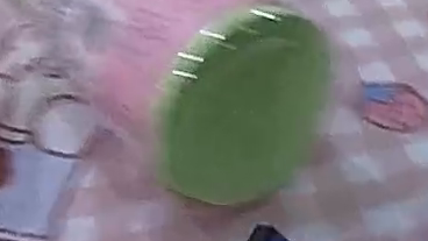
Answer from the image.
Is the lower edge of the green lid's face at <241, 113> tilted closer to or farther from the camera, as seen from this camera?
farther
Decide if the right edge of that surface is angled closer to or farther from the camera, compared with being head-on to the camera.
farther
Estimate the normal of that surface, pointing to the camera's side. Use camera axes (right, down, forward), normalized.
x=0.55, y=0.44, z=-0.71
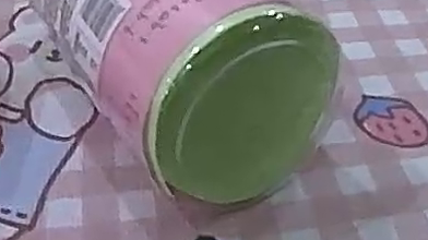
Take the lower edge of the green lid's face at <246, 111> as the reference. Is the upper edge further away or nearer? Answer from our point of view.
nearer
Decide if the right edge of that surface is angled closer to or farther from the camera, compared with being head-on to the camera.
farther
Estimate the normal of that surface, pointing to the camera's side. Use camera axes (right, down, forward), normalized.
x=0.52, y=0.49, z=-0.70
